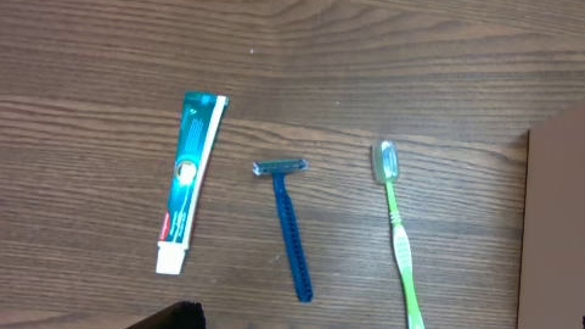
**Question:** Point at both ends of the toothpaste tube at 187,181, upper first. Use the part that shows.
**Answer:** 205,90 and 168,274

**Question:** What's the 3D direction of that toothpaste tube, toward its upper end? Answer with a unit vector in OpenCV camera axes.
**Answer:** [0.13, -0.95, 0.28]

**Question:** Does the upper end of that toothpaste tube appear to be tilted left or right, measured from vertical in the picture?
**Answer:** Right

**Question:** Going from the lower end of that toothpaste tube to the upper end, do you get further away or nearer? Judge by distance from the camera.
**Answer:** Further away

